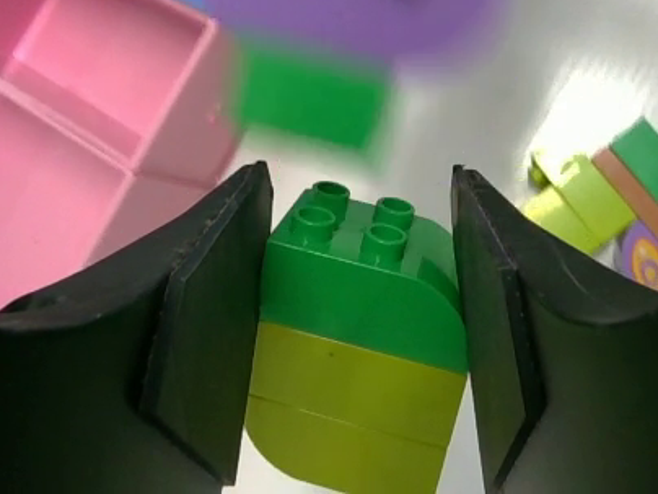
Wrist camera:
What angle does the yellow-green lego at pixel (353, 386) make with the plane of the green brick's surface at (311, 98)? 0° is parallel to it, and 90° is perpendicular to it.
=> 2°
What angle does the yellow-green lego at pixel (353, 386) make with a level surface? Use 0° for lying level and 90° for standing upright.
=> 16°
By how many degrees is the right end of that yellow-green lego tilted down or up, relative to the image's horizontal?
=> down by 16°
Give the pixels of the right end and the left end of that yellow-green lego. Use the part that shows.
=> (458, 415) and (249, 357)
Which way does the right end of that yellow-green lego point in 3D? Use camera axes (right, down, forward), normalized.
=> [0.96, 0.27, -0.03]
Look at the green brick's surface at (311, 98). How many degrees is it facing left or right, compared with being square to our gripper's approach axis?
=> left by 7°
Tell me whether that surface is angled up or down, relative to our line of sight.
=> down
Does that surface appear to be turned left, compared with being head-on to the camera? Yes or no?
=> yes
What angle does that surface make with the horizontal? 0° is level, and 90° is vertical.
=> 24°
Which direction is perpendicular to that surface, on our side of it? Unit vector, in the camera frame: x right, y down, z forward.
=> [-0.18, 0.36, -0.92]
